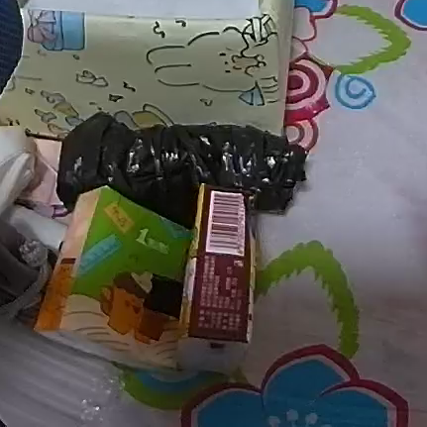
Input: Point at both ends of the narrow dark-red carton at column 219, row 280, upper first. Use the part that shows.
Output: column 228, row 188 and column 210, row 371
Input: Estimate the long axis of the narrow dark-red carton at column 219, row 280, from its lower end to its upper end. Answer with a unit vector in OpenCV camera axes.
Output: (0.10, -0.87, 0.48)
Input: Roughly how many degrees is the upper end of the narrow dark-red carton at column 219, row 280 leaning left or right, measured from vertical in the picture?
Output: 6° right.
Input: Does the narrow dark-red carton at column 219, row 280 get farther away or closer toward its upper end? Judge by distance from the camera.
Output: Farther away.
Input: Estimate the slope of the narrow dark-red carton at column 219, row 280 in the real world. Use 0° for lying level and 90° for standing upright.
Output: 0°.
